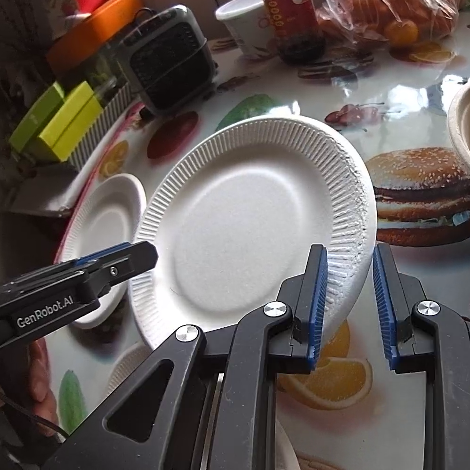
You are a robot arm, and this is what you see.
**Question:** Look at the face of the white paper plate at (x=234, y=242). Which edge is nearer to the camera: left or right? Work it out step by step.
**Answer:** Normal (right, down, forward): x=-0.55, y=-0.39, z=-0.74
Result: right

